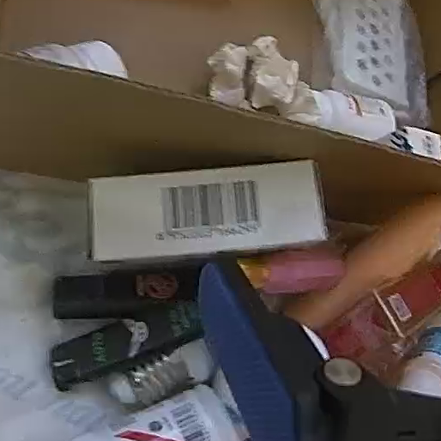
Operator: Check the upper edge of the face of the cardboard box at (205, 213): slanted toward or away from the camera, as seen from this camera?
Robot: Away
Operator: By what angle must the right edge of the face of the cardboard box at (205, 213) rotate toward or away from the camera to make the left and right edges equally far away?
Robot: Turn it 5 degrees toward the camera
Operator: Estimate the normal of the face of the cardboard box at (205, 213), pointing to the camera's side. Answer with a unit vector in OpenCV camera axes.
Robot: (0.11, -0.14, -0.98)
